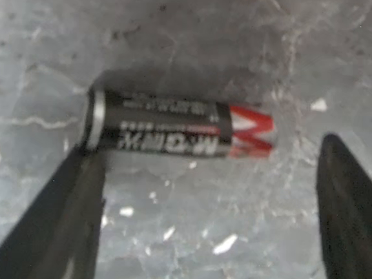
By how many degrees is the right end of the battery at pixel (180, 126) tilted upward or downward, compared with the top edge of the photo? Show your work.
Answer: Ends: right (275, 137); left (84, 115)
Result: Downward by 7°.
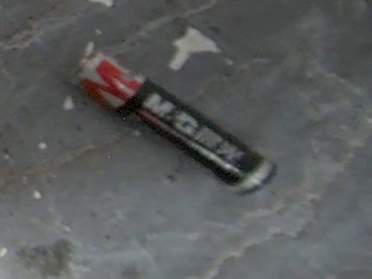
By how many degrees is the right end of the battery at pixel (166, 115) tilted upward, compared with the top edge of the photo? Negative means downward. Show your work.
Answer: Ends: right (268, 181); left (82, 61)
Result: -33
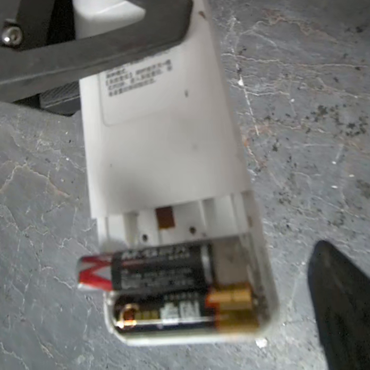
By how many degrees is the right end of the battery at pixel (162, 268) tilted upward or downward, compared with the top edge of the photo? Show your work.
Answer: Ends: right (247, 261); left (77, 275)
Result: Upward by 5°.
